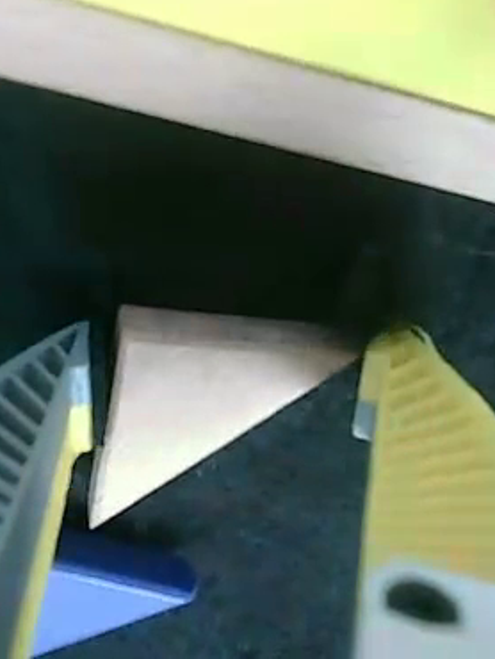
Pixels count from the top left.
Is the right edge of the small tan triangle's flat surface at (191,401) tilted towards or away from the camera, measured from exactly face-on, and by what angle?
10° away

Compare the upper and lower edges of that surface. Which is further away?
lower

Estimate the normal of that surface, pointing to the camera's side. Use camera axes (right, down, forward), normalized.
(0.19, 0.57, -0.80)

